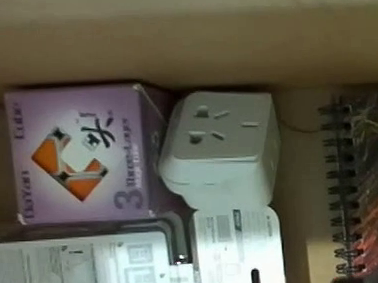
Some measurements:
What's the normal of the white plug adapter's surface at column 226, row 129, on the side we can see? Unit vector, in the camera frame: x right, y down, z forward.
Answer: x=-0.21, y=-0.65, z=-0.73
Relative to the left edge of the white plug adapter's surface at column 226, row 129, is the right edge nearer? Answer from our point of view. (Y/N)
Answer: Y
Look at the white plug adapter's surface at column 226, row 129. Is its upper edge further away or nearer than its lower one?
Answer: further away
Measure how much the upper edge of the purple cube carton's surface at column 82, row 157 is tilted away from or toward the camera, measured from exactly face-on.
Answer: toward by 3°
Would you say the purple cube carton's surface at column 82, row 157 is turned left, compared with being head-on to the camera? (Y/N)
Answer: Y
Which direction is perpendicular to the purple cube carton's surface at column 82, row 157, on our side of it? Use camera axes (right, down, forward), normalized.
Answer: x=-0.28, y=0.02, z=-0.96
